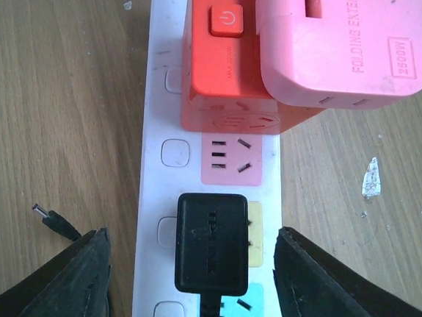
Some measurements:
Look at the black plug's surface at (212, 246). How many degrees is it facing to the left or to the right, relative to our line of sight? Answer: 4° to the right
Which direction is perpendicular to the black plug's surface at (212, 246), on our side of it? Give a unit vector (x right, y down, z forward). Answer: (0.07, -0.20, -0.98)
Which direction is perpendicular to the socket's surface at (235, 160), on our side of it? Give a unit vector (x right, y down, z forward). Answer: (0.14, -0.12, -0.98)
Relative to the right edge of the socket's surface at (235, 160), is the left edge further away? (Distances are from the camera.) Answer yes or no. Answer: No
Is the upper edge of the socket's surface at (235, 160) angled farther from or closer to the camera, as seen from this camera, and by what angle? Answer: 7° farther from the camera
